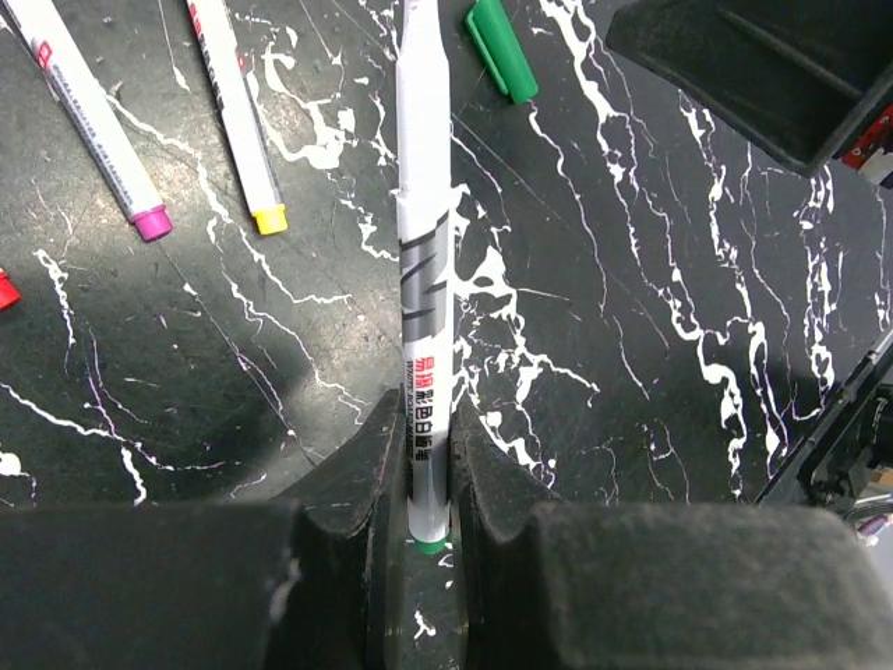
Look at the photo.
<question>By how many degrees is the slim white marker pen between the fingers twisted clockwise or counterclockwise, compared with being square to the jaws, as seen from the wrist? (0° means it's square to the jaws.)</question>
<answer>0°.</answer>
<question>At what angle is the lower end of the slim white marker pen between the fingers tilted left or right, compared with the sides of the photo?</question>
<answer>Right by 1°.</answer>
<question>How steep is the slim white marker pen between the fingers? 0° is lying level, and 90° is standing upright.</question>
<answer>23°.</answer>
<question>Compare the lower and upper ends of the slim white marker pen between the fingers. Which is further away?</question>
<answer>The lower end.</answer>
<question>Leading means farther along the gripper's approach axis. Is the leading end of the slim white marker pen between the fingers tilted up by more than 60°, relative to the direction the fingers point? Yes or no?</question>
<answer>Yes.</answer>
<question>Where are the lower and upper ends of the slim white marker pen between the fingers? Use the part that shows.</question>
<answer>[432, 552] and [421, 0]</answer>
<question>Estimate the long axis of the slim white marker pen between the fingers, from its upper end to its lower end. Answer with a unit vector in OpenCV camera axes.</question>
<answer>(0.00, 0.83, 0.55)</answer>
